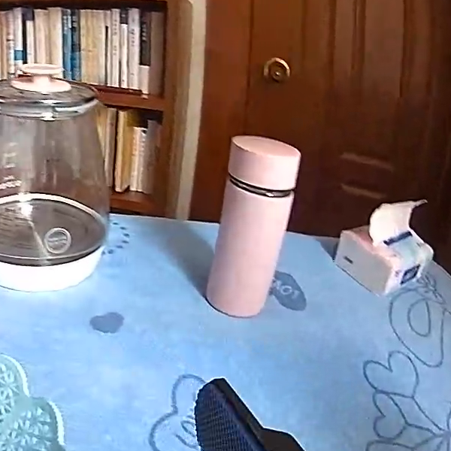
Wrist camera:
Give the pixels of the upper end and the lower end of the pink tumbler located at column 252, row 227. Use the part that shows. column 268, row 138 and column 230, row 315
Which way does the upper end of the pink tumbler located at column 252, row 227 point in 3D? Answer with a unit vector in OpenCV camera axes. [0.19, -0.90, -0.39]
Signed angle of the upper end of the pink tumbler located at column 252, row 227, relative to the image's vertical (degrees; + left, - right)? -12
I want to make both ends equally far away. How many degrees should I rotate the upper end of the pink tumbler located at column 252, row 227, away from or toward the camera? turn it away from the camera by 23°
